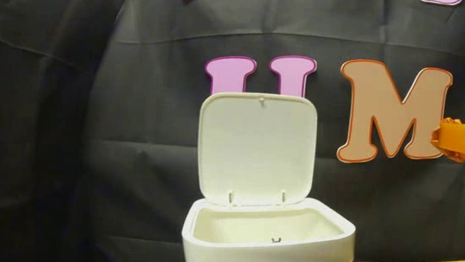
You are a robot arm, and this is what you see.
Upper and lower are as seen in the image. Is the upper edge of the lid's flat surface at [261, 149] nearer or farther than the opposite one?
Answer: Nearer
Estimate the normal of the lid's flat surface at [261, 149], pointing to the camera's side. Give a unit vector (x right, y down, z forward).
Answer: (0.05, 0.08, -1.00)
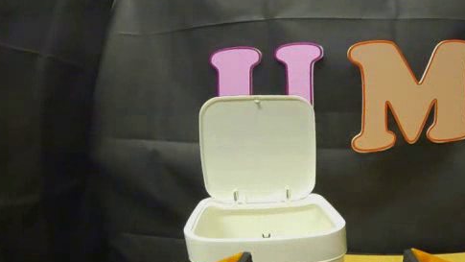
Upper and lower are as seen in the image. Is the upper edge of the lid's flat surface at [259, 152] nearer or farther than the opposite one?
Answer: Nearer
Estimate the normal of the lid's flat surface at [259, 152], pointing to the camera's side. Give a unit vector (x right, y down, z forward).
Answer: (-0.04, 0.16, -0.99)
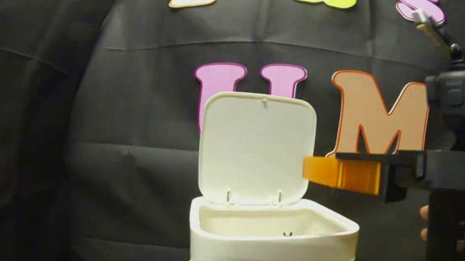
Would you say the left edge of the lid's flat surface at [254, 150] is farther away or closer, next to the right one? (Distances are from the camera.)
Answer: Closer
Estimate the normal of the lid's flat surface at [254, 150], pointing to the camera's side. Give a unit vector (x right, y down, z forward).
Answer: (0.15, 0.04, -0.99)
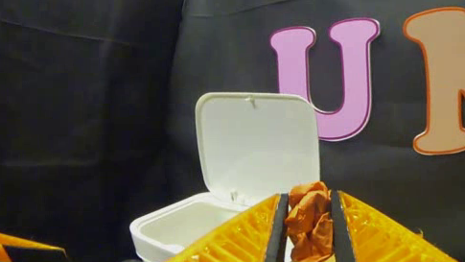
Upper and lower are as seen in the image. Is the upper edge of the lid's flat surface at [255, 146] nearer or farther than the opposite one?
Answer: Nearer
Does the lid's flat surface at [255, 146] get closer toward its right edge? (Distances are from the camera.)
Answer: Yes
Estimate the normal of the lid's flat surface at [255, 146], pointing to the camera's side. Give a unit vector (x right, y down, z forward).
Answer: (-0.44, 0.26, -0.86)
